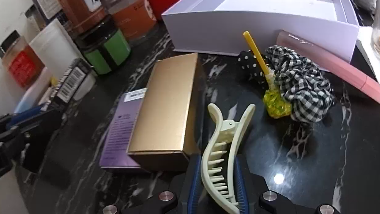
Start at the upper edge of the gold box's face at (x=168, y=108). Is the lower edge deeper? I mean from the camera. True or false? False.
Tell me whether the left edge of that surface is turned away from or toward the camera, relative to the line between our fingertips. Away from the camera.
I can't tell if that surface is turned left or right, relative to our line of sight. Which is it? Left.
